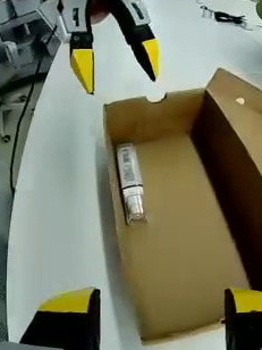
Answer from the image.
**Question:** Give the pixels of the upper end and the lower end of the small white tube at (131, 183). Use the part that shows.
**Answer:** (125, 143) and (137, 222)

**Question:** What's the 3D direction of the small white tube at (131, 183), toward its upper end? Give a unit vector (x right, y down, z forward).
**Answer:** x=-0.13, y=-0.82, z=0.56

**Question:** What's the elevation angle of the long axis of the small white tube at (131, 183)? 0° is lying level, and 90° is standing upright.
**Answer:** 4°.

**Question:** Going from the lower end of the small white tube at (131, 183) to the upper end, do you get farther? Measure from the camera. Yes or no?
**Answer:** Yes.

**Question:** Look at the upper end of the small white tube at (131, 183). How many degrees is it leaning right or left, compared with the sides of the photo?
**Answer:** Left by 9°.

